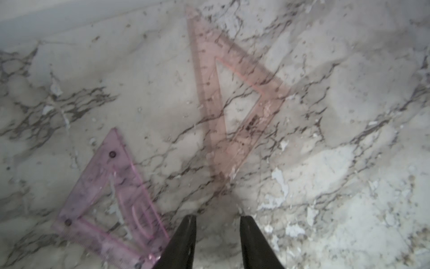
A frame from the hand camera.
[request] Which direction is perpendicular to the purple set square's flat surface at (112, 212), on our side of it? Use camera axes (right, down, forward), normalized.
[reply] x=0.03, y=-0.02, z=-1.00
